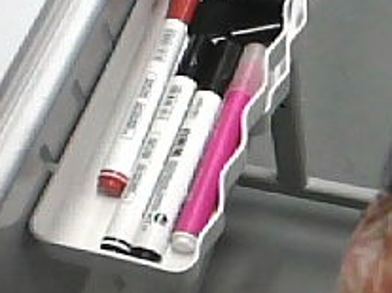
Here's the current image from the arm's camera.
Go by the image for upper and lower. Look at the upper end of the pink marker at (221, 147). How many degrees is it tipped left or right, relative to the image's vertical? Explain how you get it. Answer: Ends: upper (260, 44); lower (181, 253)
Result: 21 degrees right.
